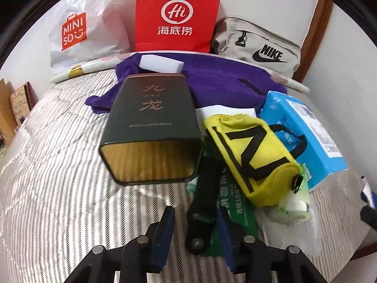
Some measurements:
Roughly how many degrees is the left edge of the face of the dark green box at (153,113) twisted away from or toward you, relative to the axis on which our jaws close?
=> 8 deg toward.
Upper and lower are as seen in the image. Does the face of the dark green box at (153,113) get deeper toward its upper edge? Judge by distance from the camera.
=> Yes.
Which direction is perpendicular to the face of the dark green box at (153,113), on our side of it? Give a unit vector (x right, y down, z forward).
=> (0.12, -0.67, -0.73)
